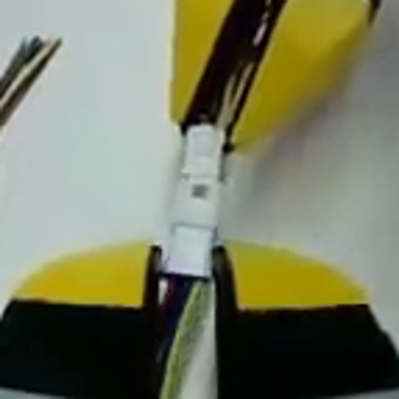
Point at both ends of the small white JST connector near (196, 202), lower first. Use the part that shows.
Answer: (186, 276) and (207, 128)
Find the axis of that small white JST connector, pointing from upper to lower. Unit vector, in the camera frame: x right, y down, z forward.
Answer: x=-0.11, y=0.84, z=-0.53
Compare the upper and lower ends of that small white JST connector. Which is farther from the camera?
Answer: Upper
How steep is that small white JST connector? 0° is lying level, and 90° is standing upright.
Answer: 4 deg
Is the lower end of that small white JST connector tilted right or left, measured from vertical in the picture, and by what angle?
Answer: 8 deg left
